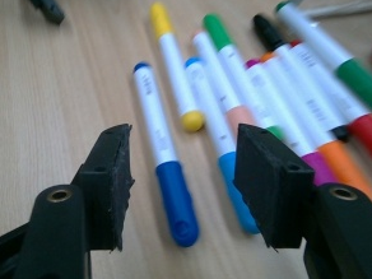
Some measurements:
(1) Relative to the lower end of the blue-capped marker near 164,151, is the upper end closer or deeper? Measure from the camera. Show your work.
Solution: Ends: upper 140,62; lower 189,245
Axis, lower to upper (right, down, forward): x=-0.27, y=-0.84, z=0.47
Result: Deeper
